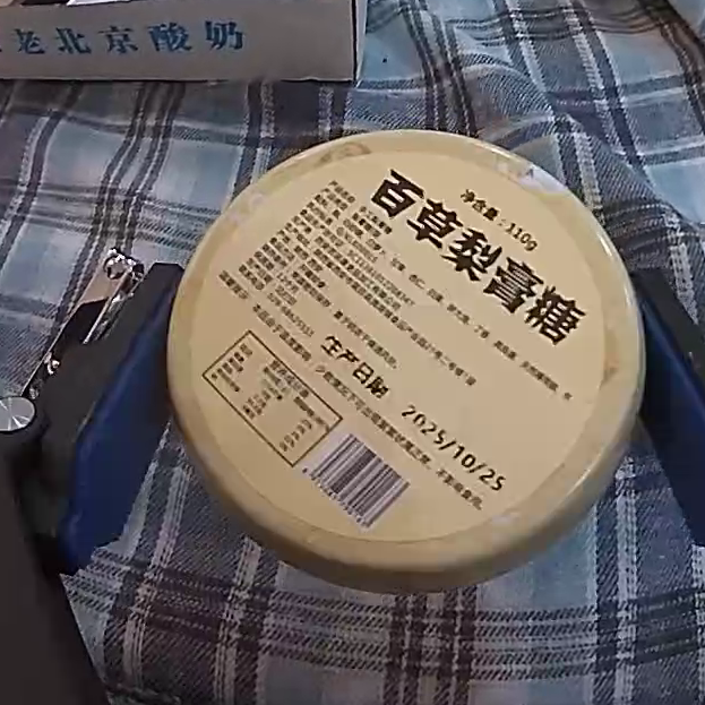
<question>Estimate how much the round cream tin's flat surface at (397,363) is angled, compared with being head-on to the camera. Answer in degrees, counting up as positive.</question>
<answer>17</answer>
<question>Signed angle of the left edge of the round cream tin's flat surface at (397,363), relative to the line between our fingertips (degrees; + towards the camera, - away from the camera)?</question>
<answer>-5</answer>
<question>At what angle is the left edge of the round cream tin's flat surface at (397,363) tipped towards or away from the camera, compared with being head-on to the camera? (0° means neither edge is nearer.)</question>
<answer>5 deg away.</answer>
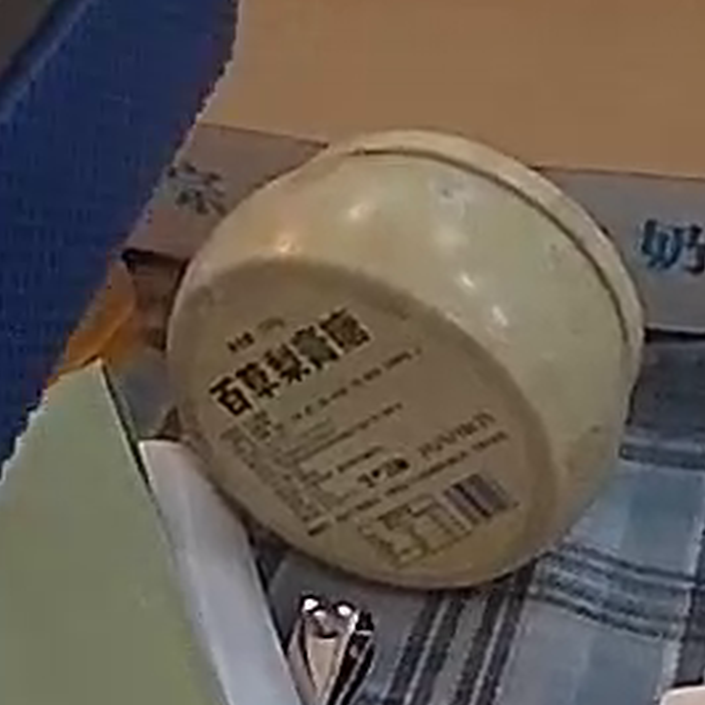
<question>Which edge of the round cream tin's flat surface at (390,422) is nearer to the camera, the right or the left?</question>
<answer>Right.</answer>
